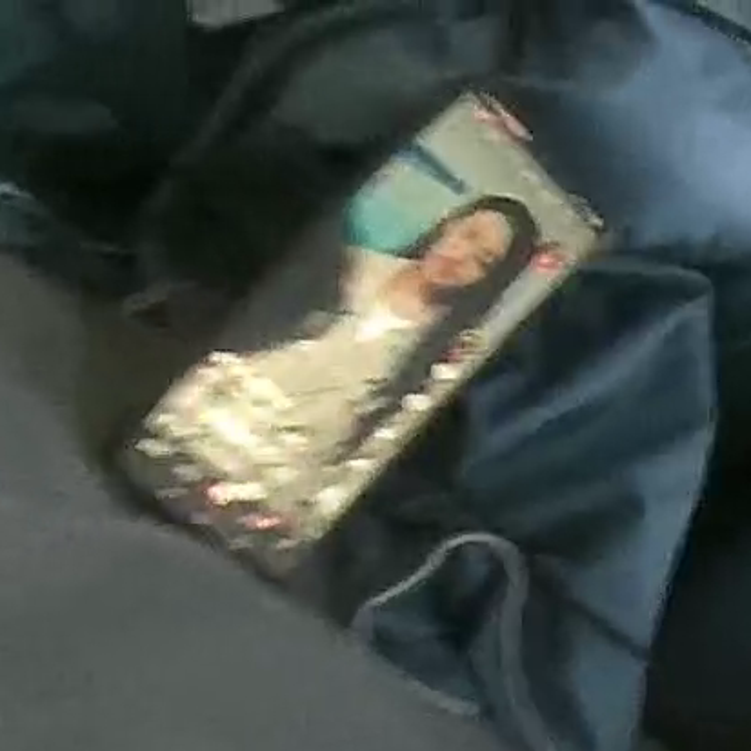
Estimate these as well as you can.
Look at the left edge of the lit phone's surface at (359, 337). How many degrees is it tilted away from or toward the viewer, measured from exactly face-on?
Toward by 28 degrees

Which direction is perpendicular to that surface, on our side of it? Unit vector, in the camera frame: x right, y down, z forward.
[0.47, 0.22, -0.86]

